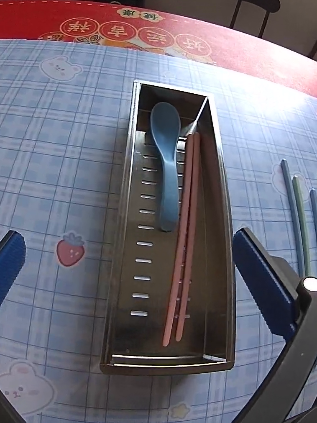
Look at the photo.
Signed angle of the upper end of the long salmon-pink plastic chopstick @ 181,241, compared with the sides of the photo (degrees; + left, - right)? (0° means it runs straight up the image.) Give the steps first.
Ends: upper 189,133; lower 165,346
Result: -7
